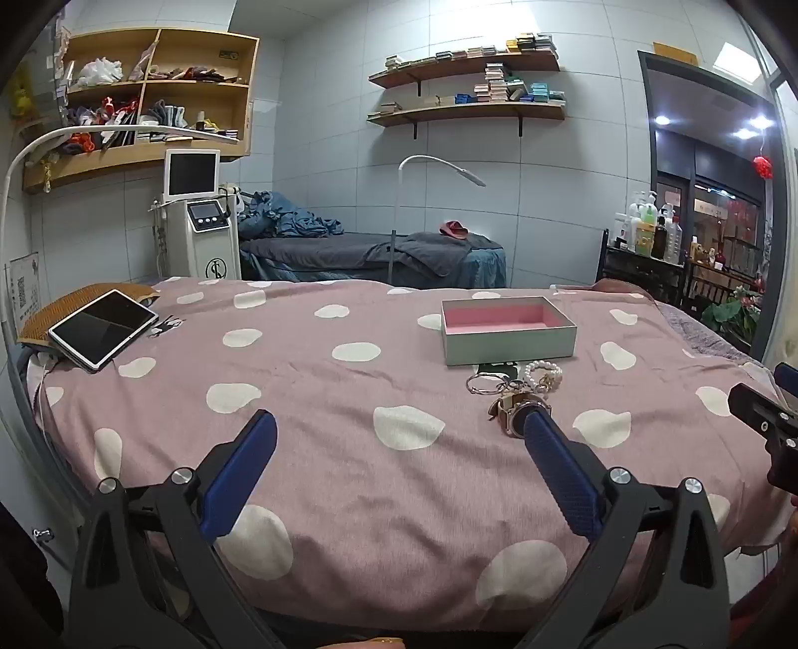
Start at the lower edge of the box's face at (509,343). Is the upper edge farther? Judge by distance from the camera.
No.
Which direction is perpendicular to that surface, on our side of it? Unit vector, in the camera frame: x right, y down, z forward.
[-0.07, 0.36, -0.93]
